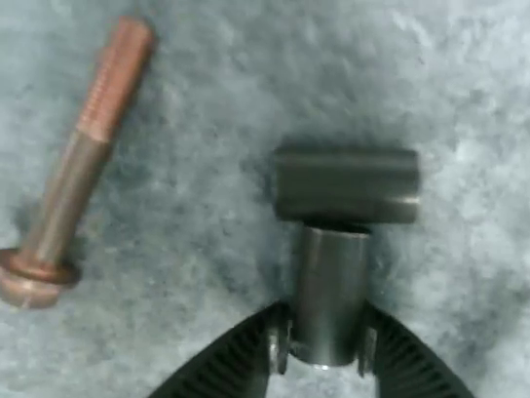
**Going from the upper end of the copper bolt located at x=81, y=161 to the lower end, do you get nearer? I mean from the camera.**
no

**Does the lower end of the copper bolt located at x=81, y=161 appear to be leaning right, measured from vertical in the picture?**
no

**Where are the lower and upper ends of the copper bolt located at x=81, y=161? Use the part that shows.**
x=22, y=307 and x=139, y=20

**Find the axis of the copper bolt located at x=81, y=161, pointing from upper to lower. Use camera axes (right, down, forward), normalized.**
(-0.43, 0.90, 0.11)

